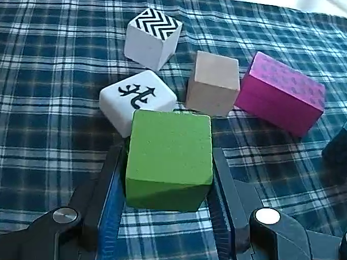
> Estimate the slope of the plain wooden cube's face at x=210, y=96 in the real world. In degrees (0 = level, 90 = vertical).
89°.
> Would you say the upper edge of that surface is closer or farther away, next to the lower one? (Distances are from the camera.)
Closer.
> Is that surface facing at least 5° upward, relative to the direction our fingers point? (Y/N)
N
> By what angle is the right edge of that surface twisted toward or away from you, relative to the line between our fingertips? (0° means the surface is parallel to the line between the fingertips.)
Toward by 7°.
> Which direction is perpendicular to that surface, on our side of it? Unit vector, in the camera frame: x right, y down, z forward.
x=-0.10, y=0.80, z=-0.59
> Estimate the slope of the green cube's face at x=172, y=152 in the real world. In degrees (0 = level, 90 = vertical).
9°.
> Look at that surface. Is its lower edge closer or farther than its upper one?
Closer.
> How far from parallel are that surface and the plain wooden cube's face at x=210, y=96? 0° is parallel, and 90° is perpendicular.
86°.
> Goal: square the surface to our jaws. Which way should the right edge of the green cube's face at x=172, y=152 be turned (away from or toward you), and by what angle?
Turn it toward me by 4°.
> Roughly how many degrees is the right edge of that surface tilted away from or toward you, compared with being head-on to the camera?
Away by 7°.
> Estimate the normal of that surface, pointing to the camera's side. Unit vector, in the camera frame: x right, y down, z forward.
x=0.11, y=-0.52, z=-0.85
